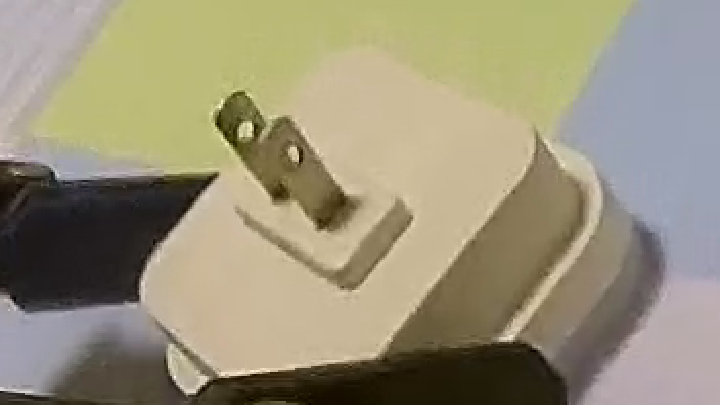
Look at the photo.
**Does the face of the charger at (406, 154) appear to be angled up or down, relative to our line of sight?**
up

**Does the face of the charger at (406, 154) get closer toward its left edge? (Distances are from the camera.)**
no

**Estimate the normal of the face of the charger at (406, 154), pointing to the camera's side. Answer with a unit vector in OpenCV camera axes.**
(-0.48, -0.63, -0.61)

